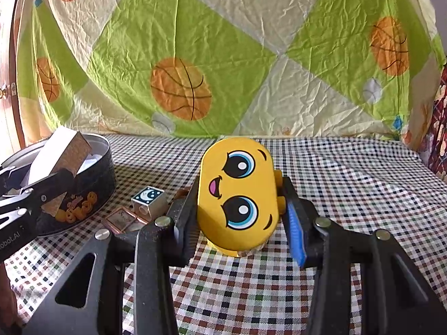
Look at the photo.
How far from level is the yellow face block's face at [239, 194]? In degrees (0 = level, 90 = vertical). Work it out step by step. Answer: Normal (right, down, forward): [-0.10, -0.50, -0.86]
Up: [-0.04, -0.88, -0.47]
Result: 32 degrees
